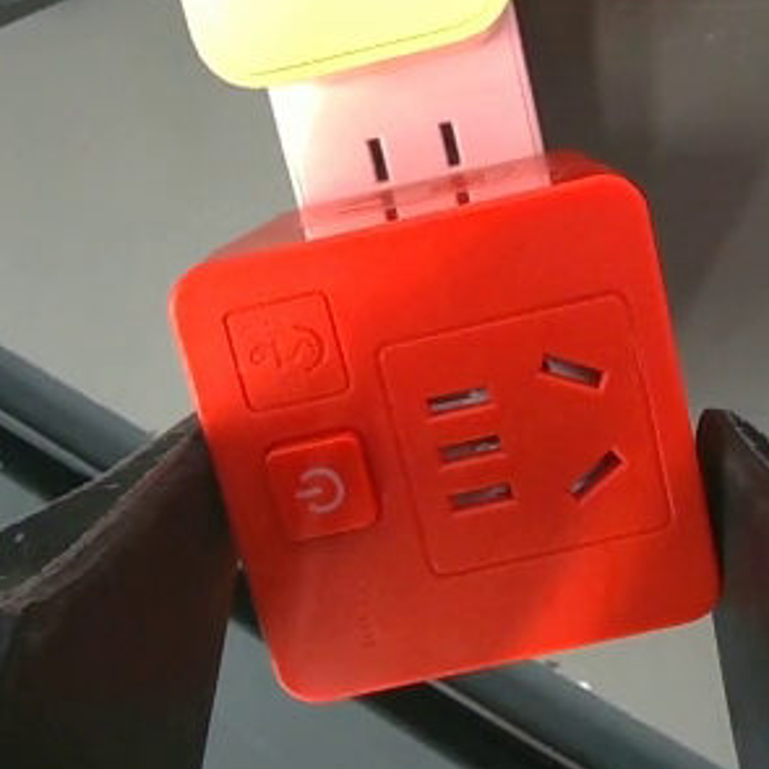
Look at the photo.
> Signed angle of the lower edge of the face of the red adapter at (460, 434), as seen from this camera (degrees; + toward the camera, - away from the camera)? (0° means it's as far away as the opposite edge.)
-14
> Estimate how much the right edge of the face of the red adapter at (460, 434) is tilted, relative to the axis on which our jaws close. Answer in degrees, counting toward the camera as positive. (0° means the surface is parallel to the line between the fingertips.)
2
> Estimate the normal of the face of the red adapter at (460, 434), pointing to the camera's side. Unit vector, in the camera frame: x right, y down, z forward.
(-0.13, 0.20, -0.97)
